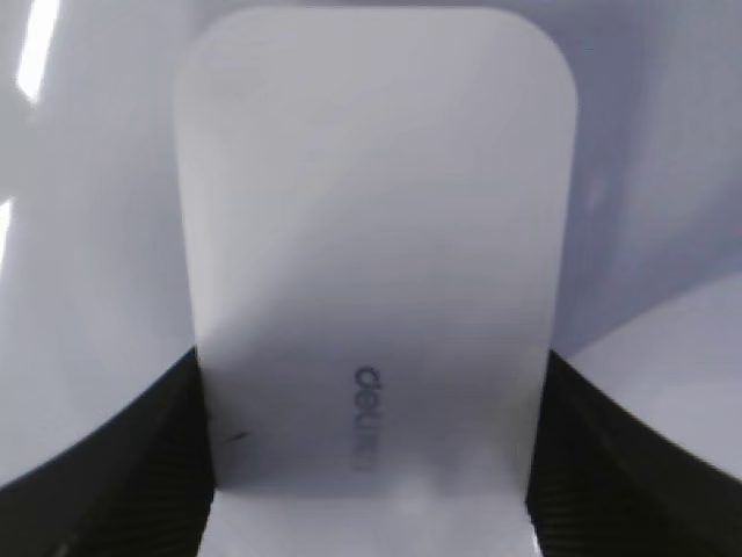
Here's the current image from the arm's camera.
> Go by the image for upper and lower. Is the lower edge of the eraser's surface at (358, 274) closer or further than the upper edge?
further
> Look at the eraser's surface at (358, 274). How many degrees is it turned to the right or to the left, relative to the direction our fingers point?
left by 4°
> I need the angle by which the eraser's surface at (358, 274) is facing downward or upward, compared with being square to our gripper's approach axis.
up by 6°
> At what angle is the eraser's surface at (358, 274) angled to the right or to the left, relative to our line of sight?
left by 4°
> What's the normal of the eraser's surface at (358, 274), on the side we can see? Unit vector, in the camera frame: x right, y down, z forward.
[-0.05, 0.34, -0.94]
